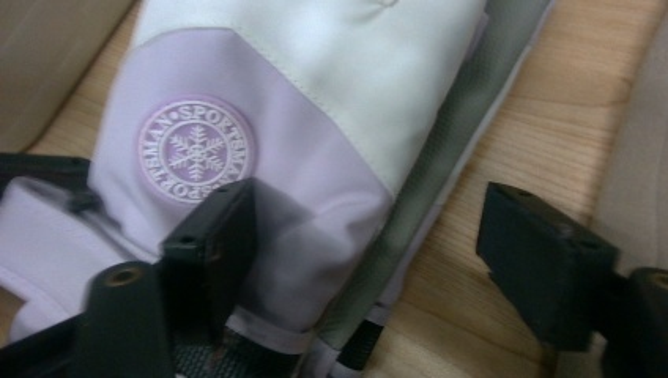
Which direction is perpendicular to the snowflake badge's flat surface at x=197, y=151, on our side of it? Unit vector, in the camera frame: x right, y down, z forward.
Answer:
x=-0.01, y=0.17, z=-0.99
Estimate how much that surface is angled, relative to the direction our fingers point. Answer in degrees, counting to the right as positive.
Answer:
-1
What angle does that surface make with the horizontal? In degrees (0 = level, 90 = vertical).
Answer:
32 degrees
